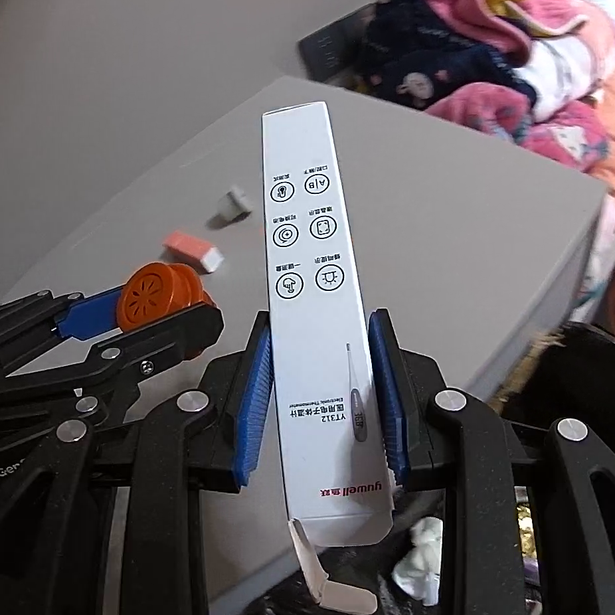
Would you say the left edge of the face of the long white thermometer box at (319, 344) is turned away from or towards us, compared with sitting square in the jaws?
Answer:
Away.
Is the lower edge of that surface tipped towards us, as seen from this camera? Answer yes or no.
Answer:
Yes.
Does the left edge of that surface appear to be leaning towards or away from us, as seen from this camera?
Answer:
Away.
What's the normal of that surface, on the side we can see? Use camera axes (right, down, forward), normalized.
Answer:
x=-0.19, y=-0.35, z=-0.92
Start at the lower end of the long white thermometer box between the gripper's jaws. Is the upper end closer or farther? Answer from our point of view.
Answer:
Farther.
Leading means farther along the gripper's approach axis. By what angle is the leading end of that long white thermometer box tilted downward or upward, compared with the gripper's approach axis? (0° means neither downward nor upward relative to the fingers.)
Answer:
41 degrees up.
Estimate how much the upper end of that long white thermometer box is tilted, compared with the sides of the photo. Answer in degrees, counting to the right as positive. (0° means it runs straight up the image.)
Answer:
-6
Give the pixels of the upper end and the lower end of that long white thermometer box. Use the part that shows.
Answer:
(295, 103) and (339, 548)
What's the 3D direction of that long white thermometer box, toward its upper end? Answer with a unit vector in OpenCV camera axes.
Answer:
x=-0.08, y=-0.92, z=0.37
